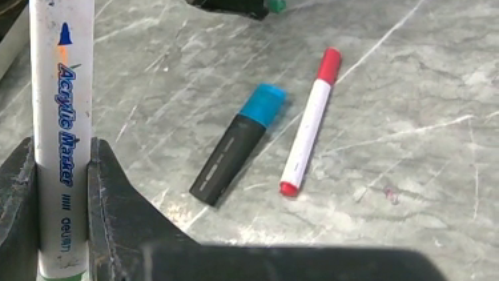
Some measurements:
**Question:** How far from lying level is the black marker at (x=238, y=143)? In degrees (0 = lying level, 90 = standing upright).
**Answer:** 3 degrees.

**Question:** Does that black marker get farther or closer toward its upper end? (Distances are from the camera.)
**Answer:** Farther.

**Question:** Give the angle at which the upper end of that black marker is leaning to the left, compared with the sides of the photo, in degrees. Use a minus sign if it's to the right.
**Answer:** -33

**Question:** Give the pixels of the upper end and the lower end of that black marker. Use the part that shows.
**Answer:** (x=276, y=86) and (x=200, y=200)

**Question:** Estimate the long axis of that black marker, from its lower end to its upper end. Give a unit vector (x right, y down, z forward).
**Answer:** [0.53, -0.82, 0.21]

